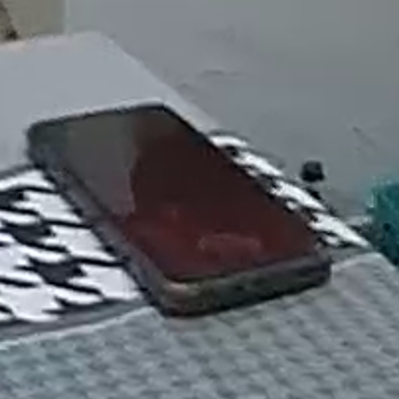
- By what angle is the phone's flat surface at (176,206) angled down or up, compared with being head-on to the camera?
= 62 degrees up.
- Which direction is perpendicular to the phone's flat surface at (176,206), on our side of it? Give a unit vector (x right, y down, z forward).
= [0.05, -0.89, -0.46]
